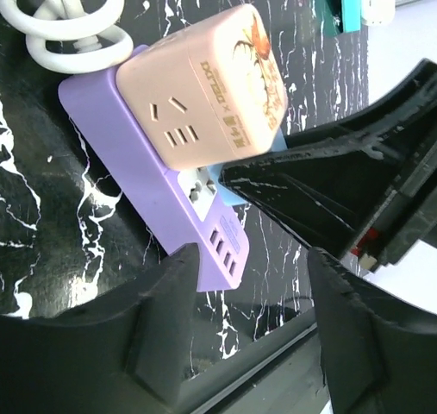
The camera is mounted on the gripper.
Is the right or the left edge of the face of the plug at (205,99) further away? Left.
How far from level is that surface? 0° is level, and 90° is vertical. 84°.
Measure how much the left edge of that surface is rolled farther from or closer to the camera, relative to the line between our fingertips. Farther by 16°.
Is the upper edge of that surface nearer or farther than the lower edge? Nearer.
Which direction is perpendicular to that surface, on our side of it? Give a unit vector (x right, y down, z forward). [-0.37, 0.63, -0.68]
